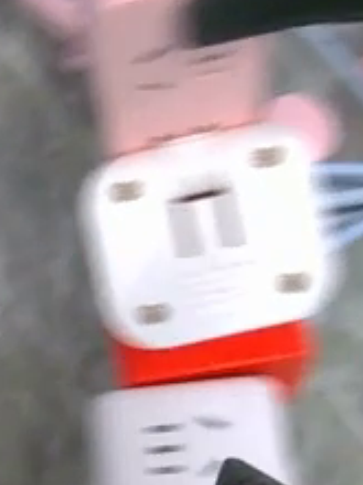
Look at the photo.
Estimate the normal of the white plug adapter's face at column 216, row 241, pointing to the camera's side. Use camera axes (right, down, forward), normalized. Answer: x=0.04, y=-0.05, z=-1.00
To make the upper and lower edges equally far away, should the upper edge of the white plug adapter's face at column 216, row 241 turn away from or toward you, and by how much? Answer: turn it 3 deg toward me
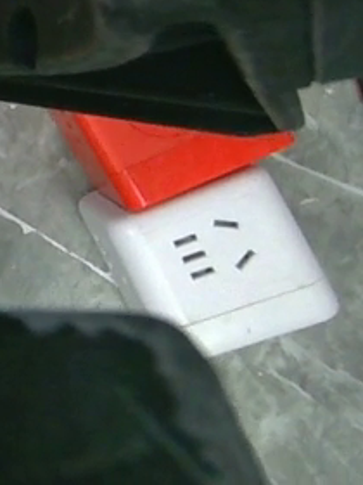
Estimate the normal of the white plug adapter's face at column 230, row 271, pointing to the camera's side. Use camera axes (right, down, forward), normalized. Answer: x=0.31, y=0.21, z=-0.93
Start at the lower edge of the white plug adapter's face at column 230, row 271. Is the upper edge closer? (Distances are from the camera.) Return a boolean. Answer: true
